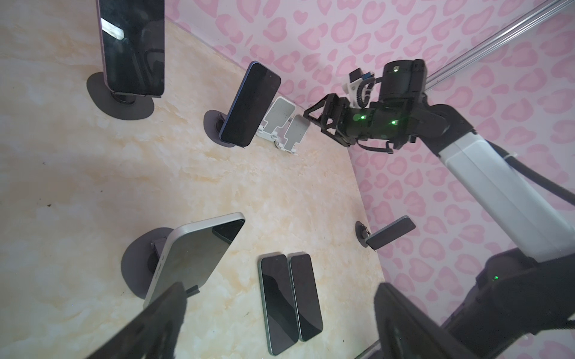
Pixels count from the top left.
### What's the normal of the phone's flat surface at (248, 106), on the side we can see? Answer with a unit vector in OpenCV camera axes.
(0.53, 0.64, -0.56)

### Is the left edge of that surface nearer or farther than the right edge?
Nearer.

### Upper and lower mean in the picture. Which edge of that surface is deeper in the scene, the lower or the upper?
The lower edge.

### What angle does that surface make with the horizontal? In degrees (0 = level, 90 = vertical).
62 degrees.

